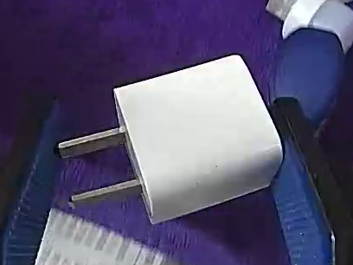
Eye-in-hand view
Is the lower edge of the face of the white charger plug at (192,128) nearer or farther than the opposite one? nearer
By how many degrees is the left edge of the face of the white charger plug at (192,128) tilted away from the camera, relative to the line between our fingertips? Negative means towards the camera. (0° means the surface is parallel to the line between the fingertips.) 2
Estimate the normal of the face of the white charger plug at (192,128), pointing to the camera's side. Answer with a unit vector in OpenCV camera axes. [-0.01, -0.35, -0.94]
